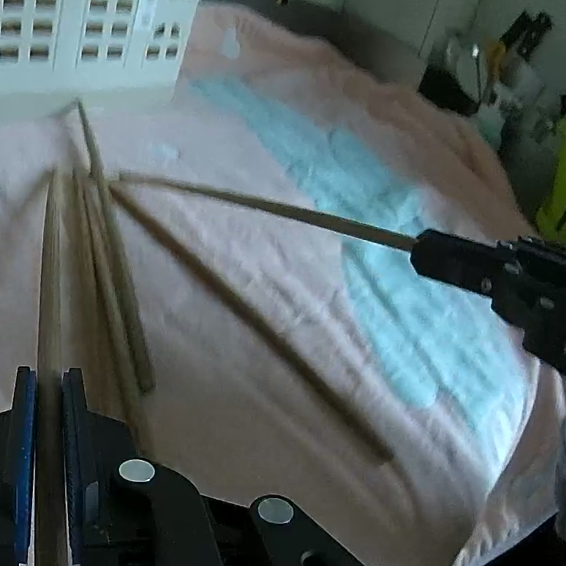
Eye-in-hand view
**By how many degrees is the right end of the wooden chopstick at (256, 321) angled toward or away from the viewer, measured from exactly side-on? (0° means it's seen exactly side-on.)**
toward the viewer by 12 deg

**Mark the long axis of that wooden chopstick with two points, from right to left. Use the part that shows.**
(389, 460) and (109, 190)

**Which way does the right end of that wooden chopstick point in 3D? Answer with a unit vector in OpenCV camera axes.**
x=0.75, y=0.64, z=-0.18

